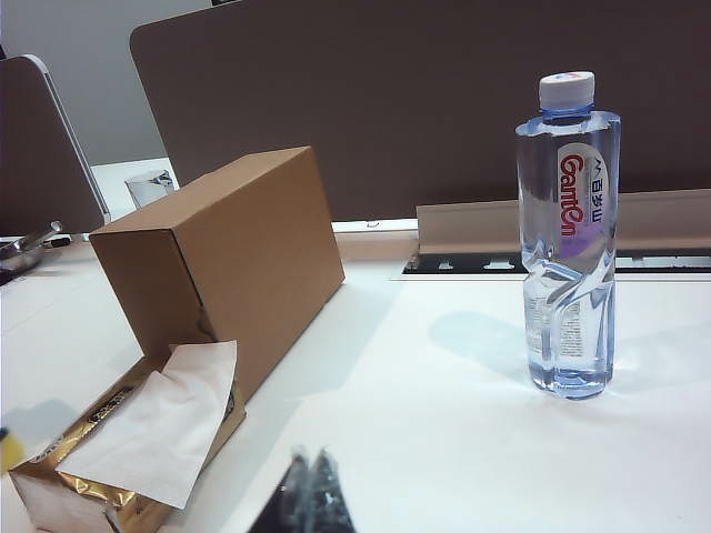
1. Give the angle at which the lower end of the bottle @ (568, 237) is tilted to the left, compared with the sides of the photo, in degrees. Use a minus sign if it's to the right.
-1
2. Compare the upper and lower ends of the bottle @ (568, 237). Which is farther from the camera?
lower
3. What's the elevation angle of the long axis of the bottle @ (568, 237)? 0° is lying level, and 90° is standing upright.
88 deg
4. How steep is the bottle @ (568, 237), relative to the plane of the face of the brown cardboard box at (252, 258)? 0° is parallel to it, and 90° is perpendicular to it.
1 deg
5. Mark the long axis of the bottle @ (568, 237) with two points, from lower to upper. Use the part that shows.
(570, 398) and (567, 72)
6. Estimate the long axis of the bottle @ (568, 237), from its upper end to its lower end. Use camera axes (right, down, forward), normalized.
(0.20, 0.87, 0.45)
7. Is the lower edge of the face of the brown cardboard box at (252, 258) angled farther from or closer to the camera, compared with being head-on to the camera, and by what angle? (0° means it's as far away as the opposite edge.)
1 deg closer
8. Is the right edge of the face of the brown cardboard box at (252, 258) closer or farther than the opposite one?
farther
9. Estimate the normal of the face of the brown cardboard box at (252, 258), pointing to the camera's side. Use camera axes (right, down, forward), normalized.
(0.90, 0.00, -0.43)
